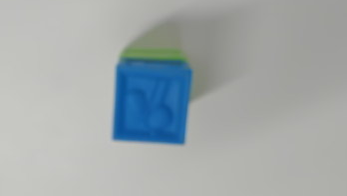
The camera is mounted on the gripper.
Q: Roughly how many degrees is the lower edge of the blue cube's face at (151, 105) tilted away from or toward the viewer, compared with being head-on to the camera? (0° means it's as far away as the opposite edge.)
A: away by 9°
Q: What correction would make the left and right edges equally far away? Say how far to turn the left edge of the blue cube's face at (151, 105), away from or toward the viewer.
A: 0°
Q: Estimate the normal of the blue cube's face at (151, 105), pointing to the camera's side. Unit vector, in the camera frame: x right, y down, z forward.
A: [0.04, 0.15, -0.99]
